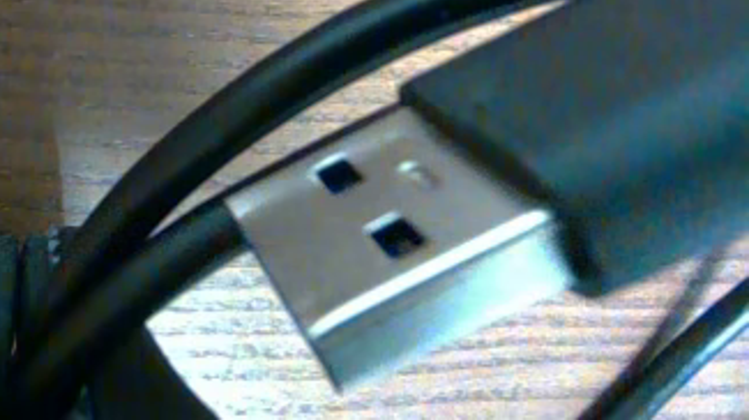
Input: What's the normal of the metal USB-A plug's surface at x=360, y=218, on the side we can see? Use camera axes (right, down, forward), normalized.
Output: (-0.10, -0.54, -0.84)
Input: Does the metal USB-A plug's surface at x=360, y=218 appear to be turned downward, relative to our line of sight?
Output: No
